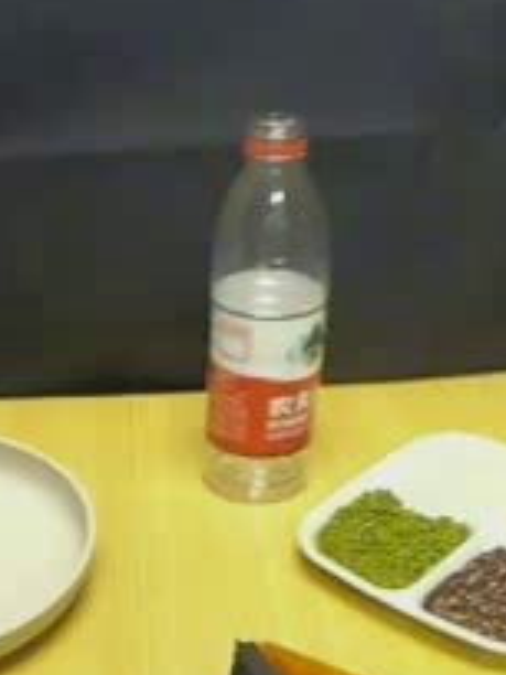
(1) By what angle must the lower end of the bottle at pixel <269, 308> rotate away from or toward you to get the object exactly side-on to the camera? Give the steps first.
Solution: Ends: lower <258, 502>; upper <271, 114>
Axis, upper to lower (right, down, forward): [-0.03, 0.96, 0.29]
Result: turn it 16° toward me
